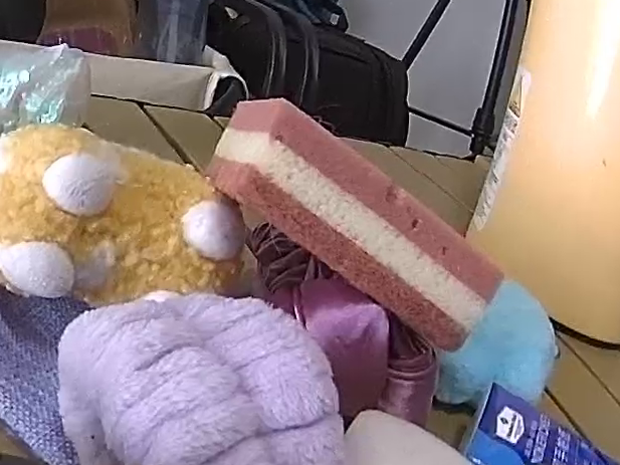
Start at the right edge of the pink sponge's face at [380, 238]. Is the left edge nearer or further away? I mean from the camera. Nearer
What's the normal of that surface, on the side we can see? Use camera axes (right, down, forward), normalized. [0.28, 0.15, -0.95]
